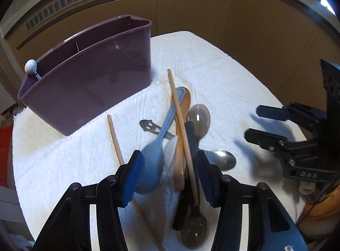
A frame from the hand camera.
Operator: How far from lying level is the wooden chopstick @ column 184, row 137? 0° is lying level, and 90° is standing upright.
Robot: 1°
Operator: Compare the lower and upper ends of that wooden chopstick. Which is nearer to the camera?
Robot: Lower
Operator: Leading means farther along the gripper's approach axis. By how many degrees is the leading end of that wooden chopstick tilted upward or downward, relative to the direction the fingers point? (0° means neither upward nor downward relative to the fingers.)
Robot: 45° up
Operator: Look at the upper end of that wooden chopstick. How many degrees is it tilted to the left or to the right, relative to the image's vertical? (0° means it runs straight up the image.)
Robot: 12° left
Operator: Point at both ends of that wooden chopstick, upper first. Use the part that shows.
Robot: column 168, row 68 and column 197, row 205
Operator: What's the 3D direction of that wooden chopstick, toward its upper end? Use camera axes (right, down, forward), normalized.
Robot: (-0.15, -0.88, 0.45)
